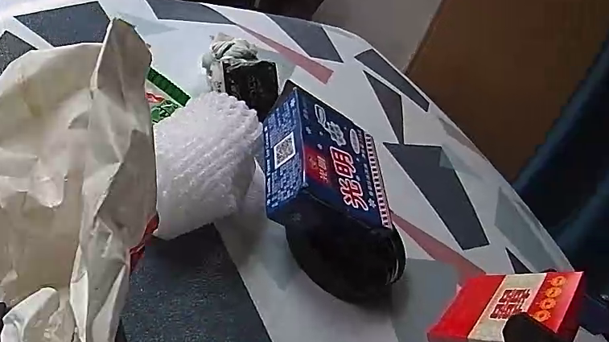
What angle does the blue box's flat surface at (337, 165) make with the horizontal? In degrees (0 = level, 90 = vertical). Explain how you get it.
Normal (right, down, forward): x=0.66, y=-0.51, z=-0.55
Up: x=0.47, y=-0.71, z=-0.52
Result: 16 degrees
